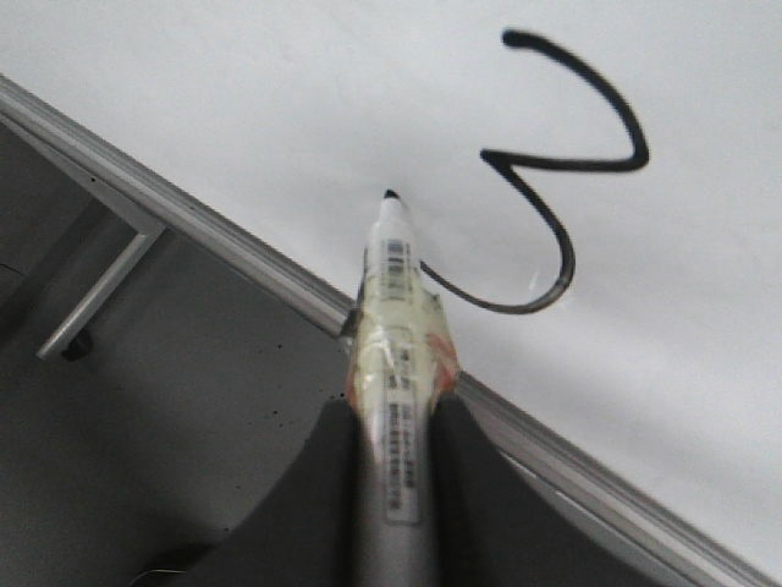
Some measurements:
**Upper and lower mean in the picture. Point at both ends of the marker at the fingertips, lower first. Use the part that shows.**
<399, 586> and <393, 191>

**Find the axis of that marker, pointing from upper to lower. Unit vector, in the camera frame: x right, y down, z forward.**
(0.00, 0.60, -0.80)

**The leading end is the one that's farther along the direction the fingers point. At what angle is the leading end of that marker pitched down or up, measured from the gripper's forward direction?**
15 deg up

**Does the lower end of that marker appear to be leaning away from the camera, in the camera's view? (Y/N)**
N

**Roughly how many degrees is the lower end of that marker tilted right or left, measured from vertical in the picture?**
1 deg right

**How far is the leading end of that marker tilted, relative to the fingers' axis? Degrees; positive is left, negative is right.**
-1

